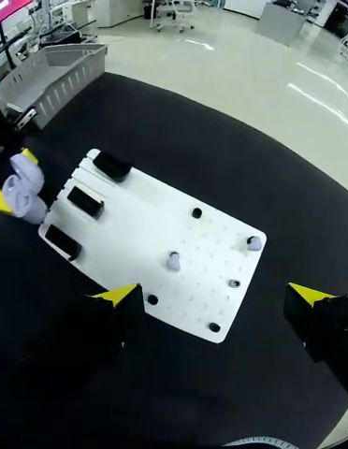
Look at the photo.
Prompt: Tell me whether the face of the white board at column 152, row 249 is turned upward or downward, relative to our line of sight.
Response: Upward

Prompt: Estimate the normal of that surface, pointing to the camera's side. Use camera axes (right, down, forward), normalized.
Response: [-0.01, -0.27, -0.96]

